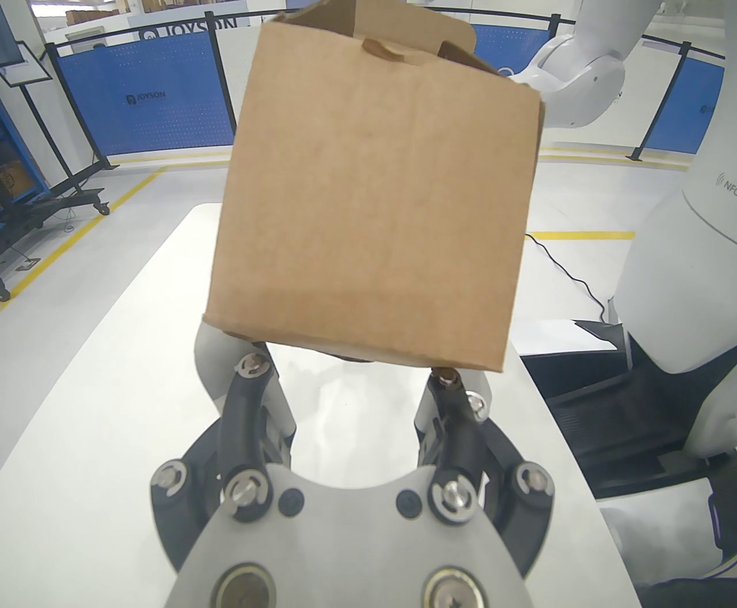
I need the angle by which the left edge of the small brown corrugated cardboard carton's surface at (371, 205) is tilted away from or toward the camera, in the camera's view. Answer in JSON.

{"direction": "toward", "degrees": 8}

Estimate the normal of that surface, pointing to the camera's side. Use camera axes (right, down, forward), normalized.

[0.12, -0.02, -0.99]

